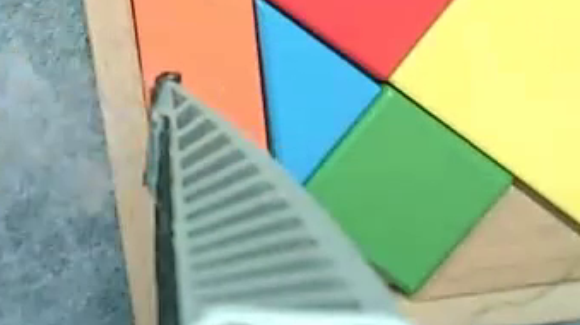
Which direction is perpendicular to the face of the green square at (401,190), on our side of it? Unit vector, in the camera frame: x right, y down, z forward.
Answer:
x=0.27, y=0.36, z=-0.90
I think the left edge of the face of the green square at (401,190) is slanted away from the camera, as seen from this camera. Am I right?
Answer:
Nope.
